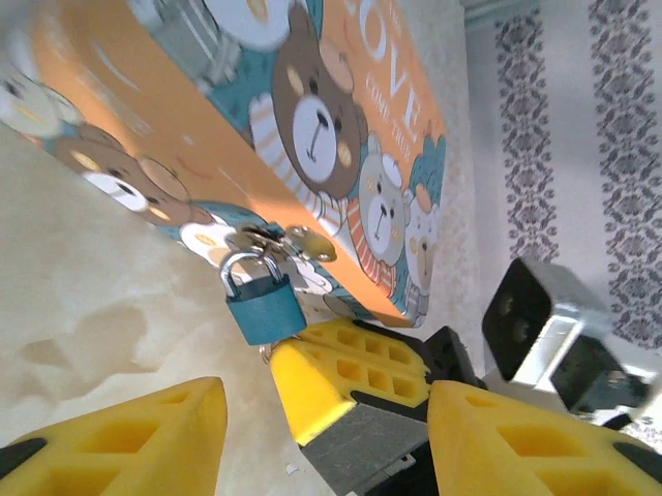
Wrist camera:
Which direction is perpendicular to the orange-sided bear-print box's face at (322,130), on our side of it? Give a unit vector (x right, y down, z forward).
x=0.85, y=-0.06, z=-0.53
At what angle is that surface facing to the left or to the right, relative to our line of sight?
59° to the right.
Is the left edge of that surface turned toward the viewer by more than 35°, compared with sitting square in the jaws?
Yep.
